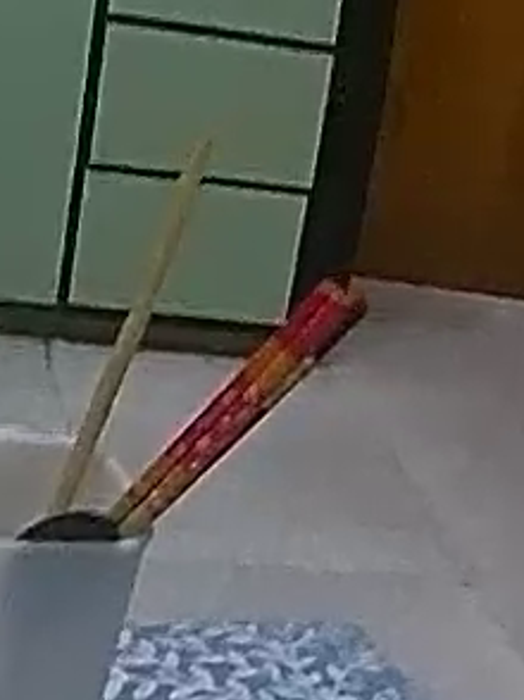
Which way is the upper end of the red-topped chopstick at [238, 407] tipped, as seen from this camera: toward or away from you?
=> Toward me
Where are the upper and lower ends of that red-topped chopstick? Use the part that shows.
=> [355, 286] and [119, 525]
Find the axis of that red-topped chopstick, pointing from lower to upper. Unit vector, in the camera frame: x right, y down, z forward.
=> x=0.63, y=-0.64, z=-0.43
